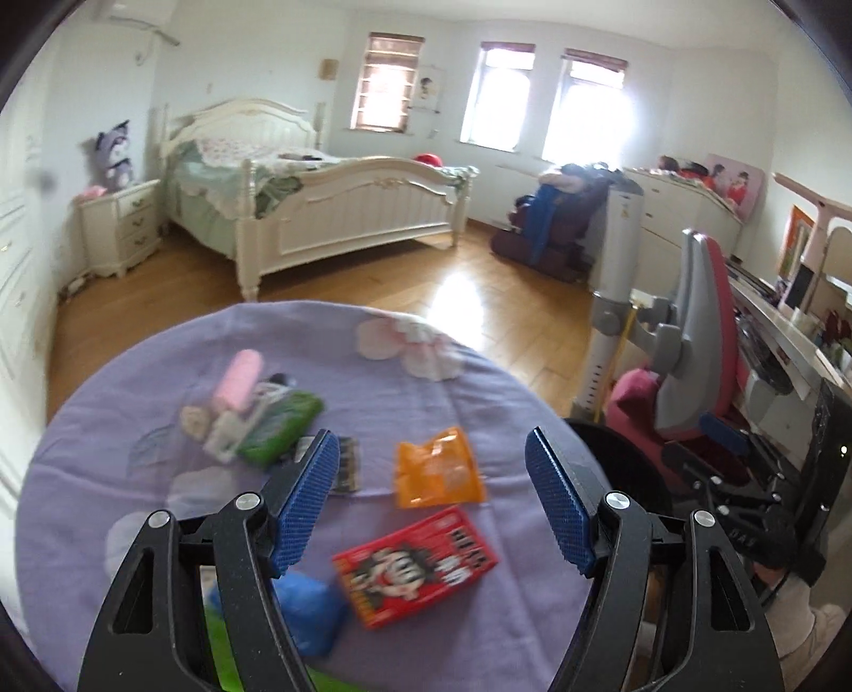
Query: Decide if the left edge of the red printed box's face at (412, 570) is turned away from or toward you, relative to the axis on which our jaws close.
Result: toward
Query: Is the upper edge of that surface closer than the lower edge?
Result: no
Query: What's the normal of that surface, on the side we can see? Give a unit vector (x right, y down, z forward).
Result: [0.16, -0.82, -0.55]
